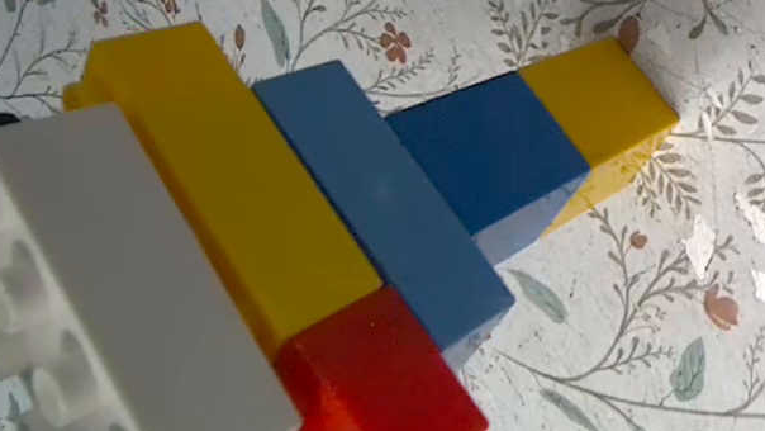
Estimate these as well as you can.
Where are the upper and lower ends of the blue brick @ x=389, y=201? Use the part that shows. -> x=291, y=63 and x=482, y=331
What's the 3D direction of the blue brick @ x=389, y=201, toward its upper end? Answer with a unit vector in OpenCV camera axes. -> [-0.57, -0.80, 0.19]
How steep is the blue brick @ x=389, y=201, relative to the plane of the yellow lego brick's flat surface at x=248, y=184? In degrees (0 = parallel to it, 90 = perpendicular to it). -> 1 deg
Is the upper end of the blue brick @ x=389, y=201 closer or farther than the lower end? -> farther
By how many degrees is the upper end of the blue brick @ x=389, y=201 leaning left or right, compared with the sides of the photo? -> 35 deg left
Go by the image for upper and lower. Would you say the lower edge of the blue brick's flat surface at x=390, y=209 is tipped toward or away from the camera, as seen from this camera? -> toward the camera
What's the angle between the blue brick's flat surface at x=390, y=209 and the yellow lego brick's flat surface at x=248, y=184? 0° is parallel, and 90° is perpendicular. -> 3 deg
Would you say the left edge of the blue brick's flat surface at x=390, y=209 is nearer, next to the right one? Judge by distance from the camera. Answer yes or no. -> yes
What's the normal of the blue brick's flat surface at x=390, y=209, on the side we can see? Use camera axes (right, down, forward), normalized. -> [0.36, -0.44, -0.82]
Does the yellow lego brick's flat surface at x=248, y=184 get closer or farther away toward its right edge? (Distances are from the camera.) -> farther away
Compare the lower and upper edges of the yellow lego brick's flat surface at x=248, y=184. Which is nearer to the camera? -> the lower edge
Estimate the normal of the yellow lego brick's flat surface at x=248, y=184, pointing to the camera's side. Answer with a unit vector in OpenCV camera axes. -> [0.32, -0.44, -0.84]
